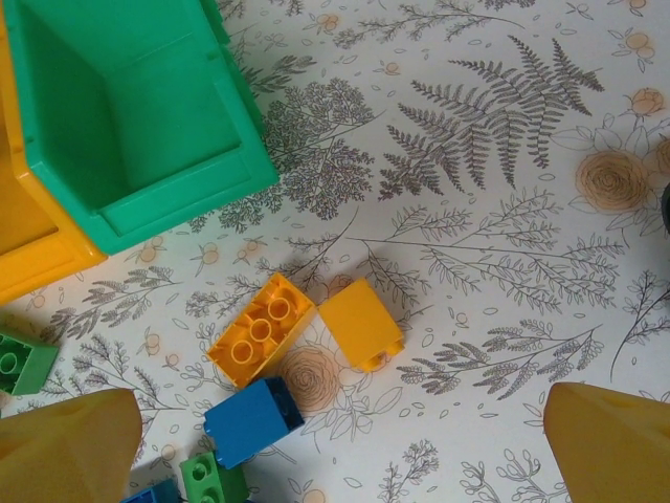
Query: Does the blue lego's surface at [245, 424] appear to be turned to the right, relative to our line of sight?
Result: No.
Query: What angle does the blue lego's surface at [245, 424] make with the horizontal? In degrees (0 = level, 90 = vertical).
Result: 1°.
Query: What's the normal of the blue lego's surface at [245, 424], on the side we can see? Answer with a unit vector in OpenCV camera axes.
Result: [-0.19, -0.23, -0.95]
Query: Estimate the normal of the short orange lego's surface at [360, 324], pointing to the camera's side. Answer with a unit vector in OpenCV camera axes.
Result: [-0.20, -0.25, -0.95]
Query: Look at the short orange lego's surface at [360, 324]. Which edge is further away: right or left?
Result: The left edge.
